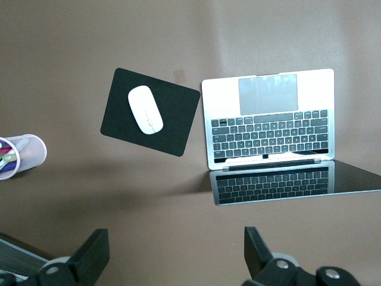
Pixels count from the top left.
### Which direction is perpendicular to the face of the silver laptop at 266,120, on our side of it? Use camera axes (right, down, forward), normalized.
[-0.01, 0.13, -0.99]

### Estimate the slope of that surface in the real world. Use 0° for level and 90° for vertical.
1 degree

